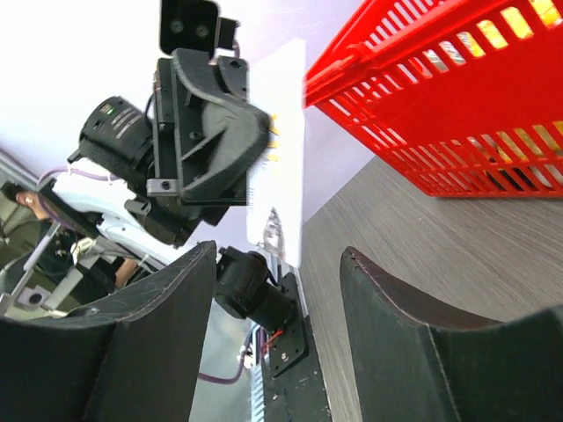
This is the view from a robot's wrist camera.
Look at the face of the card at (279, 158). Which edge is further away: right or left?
Left
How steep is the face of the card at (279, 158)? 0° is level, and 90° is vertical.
41°
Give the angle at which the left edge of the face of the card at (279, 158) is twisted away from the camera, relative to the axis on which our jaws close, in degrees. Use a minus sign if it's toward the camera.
64
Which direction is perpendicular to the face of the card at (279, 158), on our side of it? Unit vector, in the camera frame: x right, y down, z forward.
(-0.90, 0.04, -0.43)
